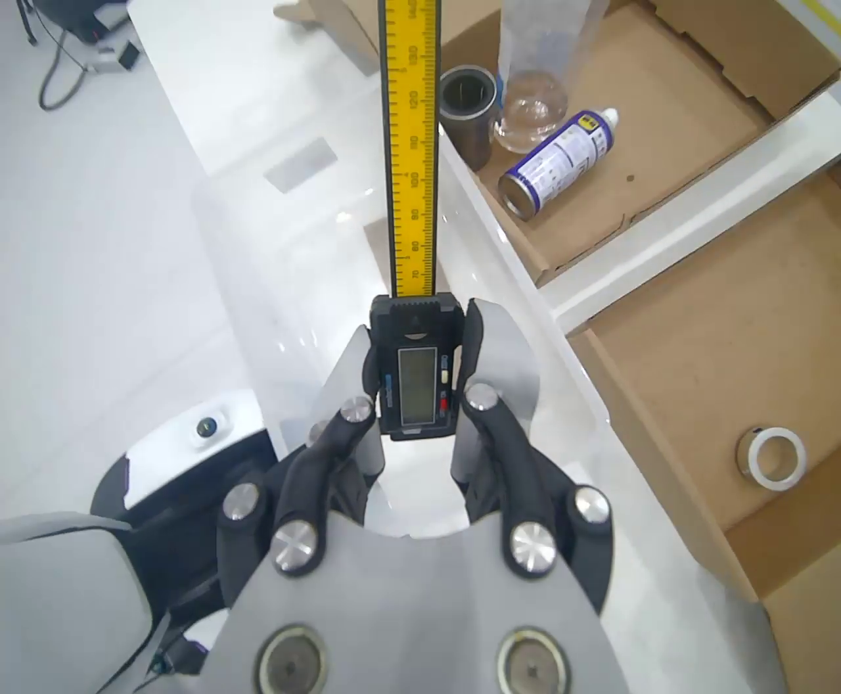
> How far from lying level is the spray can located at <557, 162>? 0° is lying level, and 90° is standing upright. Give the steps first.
Ends: right <615, 108>; left <508, 208>
Axis, left to right (right, down, forward): x=0.73, y=-0.67, z=-0.12
Up: x=-0.16, y=-0.08, z=-0.98
Result: 3°
